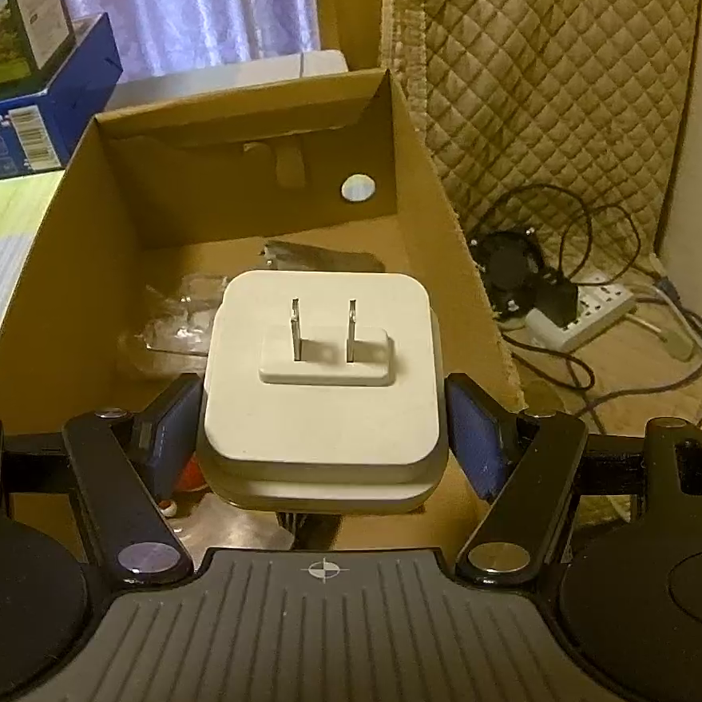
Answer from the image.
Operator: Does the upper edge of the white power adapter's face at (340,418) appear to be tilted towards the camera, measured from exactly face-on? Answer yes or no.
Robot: No
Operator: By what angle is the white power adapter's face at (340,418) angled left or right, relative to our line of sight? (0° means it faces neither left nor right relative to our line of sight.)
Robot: 0 deg
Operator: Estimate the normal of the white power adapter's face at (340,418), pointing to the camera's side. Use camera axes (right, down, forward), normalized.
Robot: x=0.01, y=-0.52, z=-0.85
